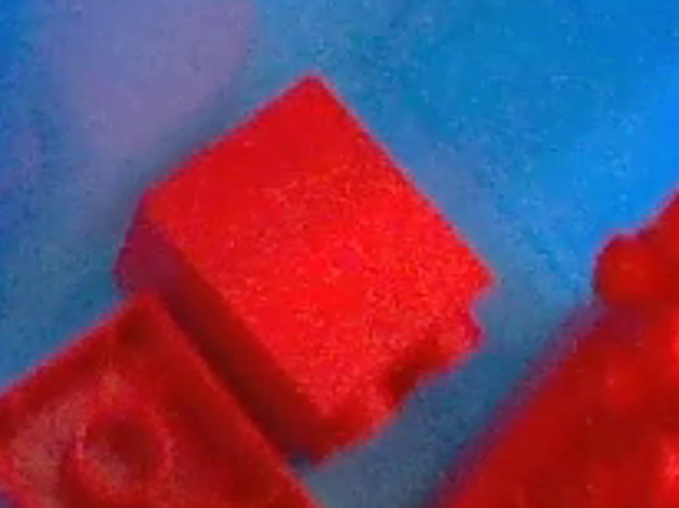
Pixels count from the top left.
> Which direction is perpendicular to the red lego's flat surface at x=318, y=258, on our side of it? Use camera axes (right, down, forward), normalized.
(0.28, -0.30, -0.91)
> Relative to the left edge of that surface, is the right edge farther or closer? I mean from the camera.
farther
